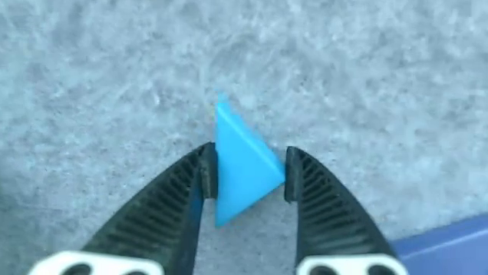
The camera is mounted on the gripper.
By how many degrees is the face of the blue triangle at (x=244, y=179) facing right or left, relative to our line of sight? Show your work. Normal (right, down, forward): (-0.25, 0.36, -0.90)
Result: 16 degrees left.
